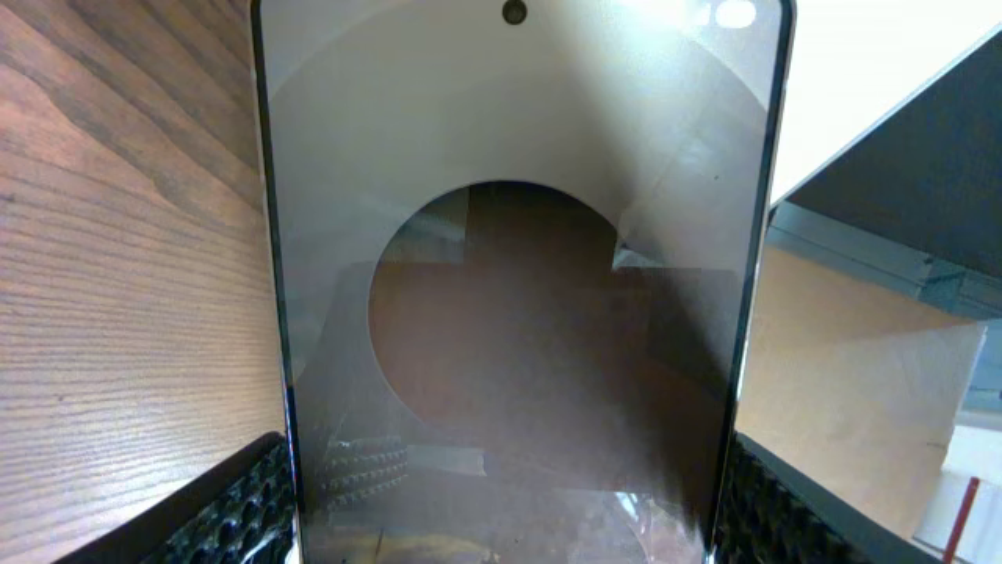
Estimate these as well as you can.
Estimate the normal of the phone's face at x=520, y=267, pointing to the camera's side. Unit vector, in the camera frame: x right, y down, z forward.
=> [-0.02, 0.23, -0.97]
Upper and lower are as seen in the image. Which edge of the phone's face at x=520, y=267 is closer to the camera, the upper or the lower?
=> Upper.
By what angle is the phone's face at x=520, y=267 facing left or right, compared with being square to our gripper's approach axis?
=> Left by 1 degree.
